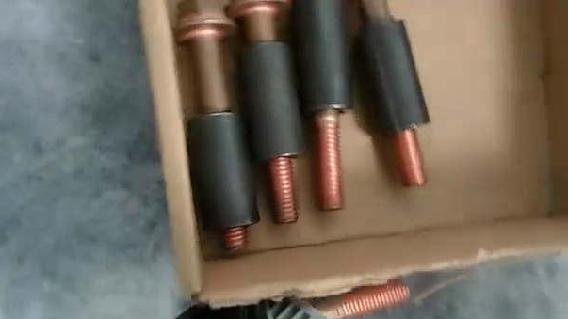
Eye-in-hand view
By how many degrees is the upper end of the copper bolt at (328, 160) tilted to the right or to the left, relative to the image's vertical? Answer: 1° to the left
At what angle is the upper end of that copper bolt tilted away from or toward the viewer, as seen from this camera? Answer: 1° away from the viewer
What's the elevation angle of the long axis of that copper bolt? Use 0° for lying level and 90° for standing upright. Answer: 7°
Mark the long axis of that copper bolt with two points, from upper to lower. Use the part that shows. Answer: (327, 109) and (330, 210)
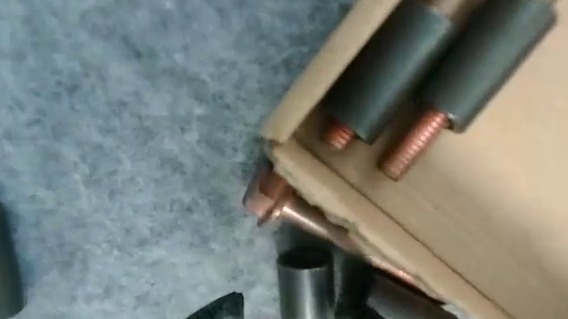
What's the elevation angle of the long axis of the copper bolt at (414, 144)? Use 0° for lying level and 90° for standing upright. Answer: 8°
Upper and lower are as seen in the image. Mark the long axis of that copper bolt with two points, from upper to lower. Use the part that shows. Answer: (442, 111) and (387, 175)
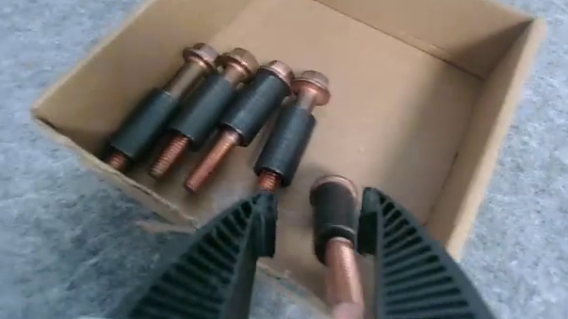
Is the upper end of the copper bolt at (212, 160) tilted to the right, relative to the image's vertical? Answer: Yep
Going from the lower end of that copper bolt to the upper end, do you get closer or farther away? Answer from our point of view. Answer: Farther away
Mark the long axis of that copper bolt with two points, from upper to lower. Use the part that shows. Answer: (235, 131) and (187, 190)
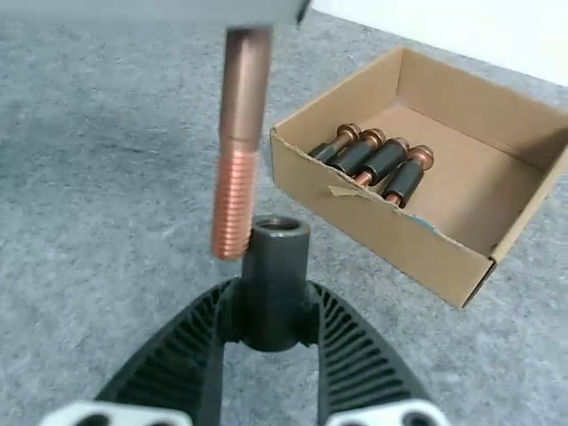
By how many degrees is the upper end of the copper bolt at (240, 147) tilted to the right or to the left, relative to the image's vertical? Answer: 6° to the right
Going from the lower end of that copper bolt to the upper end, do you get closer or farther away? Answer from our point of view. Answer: Closer
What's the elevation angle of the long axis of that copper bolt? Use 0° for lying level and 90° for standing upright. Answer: 62°
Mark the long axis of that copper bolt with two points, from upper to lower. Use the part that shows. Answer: (253, 24) and (227, 260)
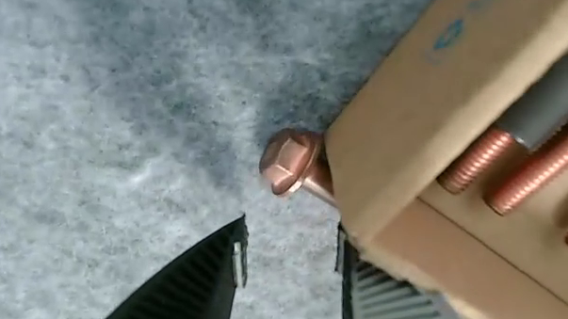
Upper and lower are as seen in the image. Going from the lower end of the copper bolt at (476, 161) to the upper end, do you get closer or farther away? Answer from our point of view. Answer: Closer
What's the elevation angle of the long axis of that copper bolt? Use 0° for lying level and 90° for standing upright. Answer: 11°
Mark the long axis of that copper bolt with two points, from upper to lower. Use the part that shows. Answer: (506, 131) and (447, 190)
